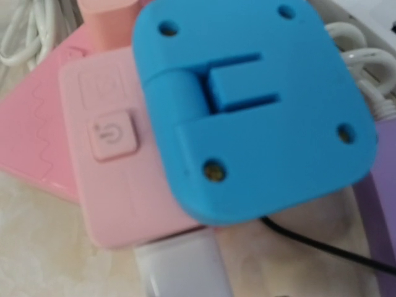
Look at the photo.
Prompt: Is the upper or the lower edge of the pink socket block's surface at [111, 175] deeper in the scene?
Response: The upper edge.

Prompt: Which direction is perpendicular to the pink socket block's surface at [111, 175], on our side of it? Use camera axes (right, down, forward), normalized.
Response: (0.04, -0.30, -0.95)

